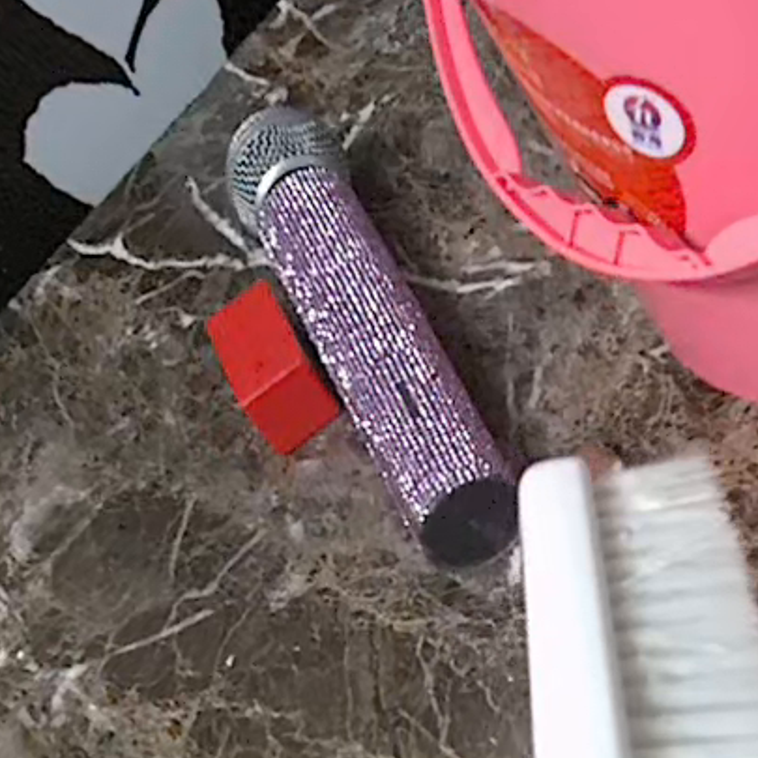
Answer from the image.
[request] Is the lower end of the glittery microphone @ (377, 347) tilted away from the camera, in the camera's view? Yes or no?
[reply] No.
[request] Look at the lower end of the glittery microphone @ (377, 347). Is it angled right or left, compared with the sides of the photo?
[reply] Right.
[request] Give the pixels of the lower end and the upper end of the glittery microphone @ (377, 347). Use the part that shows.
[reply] (490, 558) and (254, 115)
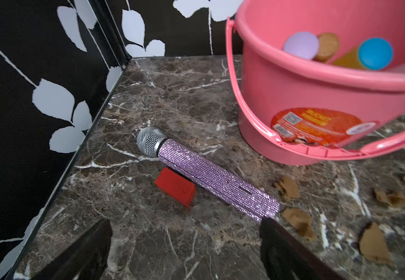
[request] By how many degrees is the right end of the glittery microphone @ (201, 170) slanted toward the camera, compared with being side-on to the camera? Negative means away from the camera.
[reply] 12
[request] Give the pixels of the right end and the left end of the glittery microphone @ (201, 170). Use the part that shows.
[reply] (276, 216) and (139, 132)
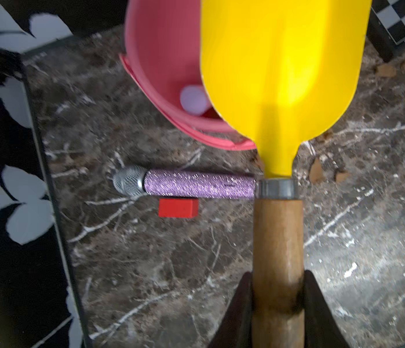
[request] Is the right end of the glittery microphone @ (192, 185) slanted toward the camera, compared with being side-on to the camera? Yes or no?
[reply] Yes.
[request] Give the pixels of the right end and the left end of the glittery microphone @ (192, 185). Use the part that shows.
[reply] (255, 189) and (112, 179)
